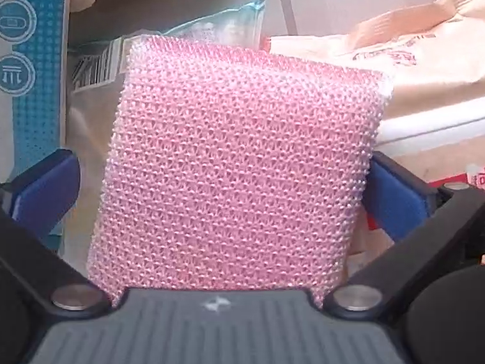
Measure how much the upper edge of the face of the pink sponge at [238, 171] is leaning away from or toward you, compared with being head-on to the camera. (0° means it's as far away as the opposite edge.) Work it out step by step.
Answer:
Normal (right, down, forward): [-0.12, 0.12, -0.99]
Result: Toward by 6 degrees
